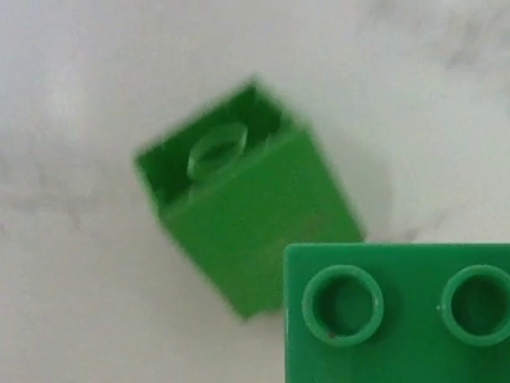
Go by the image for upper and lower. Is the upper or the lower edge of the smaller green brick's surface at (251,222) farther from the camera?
lower

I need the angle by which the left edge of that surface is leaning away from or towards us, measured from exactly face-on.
towards by 17°

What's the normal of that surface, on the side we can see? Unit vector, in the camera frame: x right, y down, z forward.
x=0.27, y=0.37, z=-0.89

